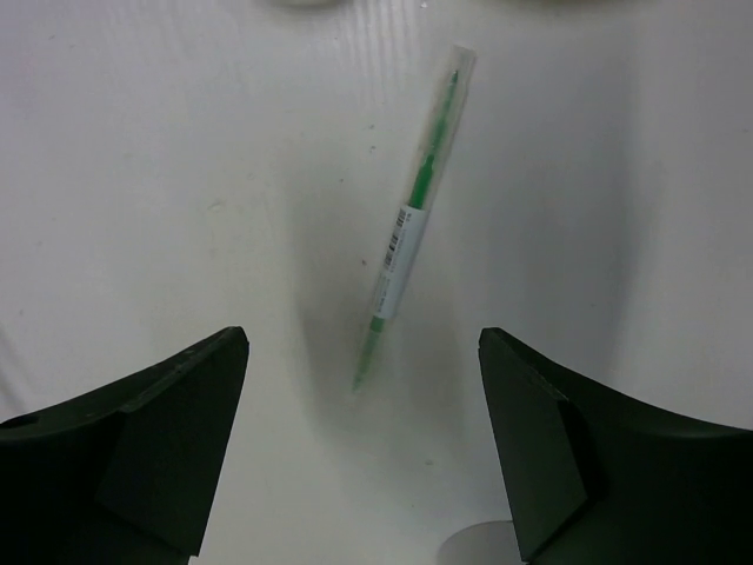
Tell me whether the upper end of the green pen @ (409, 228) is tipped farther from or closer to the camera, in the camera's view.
Closer
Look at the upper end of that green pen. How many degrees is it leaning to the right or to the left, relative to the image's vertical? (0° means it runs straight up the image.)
Right by 18 degrees
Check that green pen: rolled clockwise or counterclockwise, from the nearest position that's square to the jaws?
CW
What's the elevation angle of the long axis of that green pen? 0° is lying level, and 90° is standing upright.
0 degrees
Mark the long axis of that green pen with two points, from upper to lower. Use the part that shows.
(467, 49) and (356, 392)
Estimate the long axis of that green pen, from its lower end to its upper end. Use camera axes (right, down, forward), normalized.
[0.26, -0.85, -0.46]
